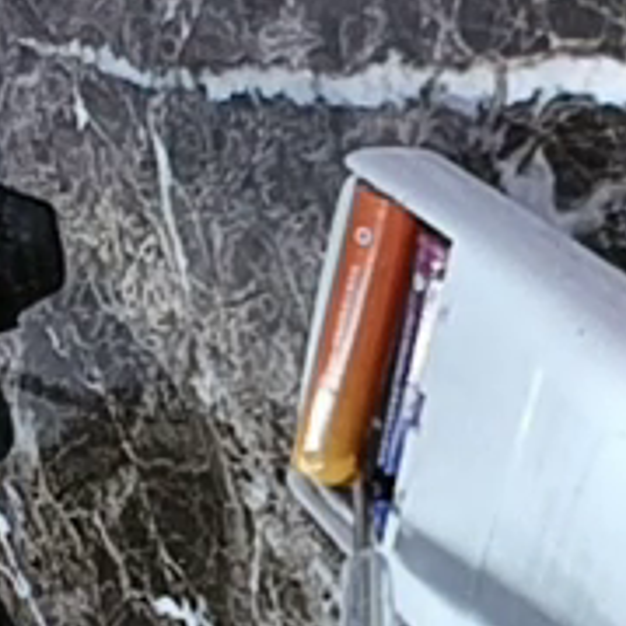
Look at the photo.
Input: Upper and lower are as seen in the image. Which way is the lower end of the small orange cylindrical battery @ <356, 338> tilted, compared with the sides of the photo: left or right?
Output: Left
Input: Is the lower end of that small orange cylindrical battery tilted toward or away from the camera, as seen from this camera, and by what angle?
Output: 25 deg away from the camera
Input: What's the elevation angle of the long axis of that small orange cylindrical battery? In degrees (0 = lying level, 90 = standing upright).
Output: 1 deg
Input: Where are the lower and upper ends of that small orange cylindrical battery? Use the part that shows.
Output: <319, 484> and <393, 193>
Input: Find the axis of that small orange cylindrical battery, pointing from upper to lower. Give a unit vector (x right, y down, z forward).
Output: x=-0.20, y=0.89, z=0.41
